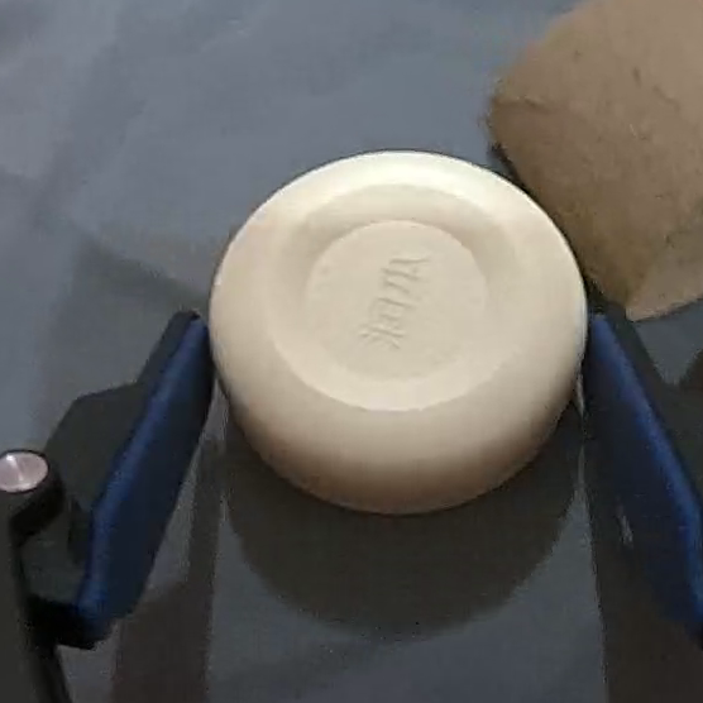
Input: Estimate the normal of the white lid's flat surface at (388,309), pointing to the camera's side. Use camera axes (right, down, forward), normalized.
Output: [-0.10, -0.36, -0.93]
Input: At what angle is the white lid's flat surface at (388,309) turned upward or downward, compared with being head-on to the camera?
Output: 24 deg up
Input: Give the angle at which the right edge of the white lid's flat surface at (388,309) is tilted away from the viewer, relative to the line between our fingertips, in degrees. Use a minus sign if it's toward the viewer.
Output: -4
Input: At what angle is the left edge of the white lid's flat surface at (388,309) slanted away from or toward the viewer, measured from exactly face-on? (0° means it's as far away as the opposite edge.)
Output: 4 deg away
